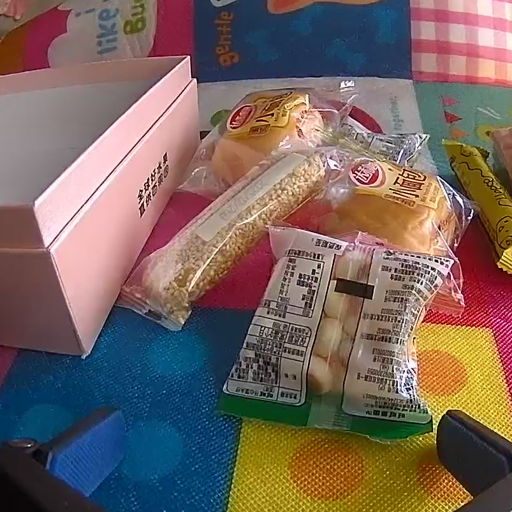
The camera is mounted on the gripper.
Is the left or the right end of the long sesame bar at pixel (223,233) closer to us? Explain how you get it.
Ends: left (132,320); right (317,150)
Axis, right to left (right, down, forward): x=-0.70, y=0.67, z=-0.27
Result: Left.
